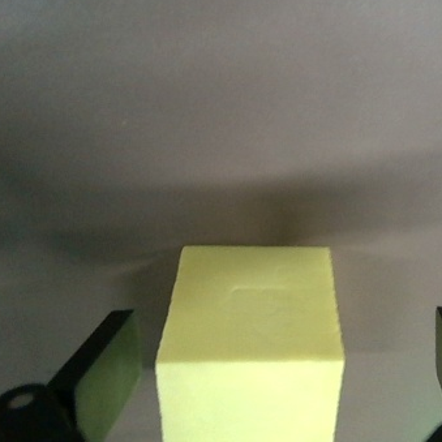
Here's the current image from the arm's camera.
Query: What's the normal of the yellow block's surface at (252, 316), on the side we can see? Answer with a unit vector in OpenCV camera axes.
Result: x=-0.06, y=-0.80, z=-0.60
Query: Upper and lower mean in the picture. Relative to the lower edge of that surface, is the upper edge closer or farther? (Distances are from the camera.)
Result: farther
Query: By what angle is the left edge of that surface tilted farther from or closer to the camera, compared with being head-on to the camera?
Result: 3 degrees farther from the camera
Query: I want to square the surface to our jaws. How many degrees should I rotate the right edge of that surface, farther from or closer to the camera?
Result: turn it 3 degrees closer to the camera
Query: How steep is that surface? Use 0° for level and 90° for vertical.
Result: 90 degrees
